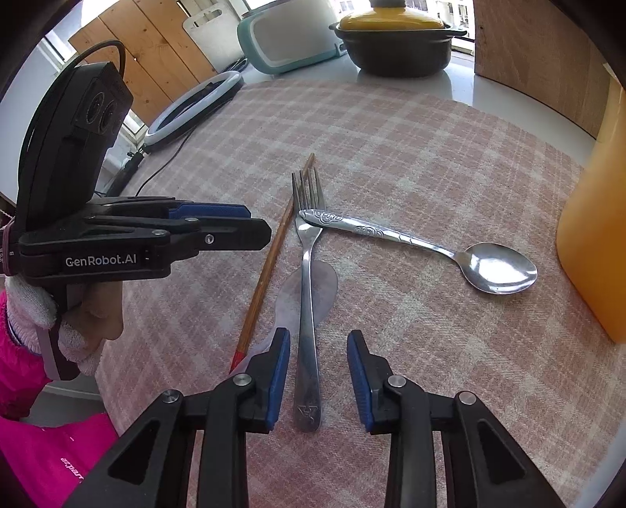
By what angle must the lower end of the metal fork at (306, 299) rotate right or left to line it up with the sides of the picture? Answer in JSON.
{"turn": "none", "degrees": 0}
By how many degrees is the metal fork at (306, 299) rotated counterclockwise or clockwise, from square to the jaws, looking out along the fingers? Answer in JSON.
{"direction": "counterclockwise", "degrees": 1}
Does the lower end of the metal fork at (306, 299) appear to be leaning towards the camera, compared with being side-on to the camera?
Yes.
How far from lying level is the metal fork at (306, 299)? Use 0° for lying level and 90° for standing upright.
1 degree.
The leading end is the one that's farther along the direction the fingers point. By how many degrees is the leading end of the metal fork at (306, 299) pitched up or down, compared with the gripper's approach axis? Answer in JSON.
{"direction": "up", "degrees": 52}
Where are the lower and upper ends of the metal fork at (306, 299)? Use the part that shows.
(307, 431) and (307, 167)
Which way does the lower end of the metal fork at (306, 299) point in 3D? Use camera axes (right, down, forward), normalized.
(0.01, 0.88, -0.47)
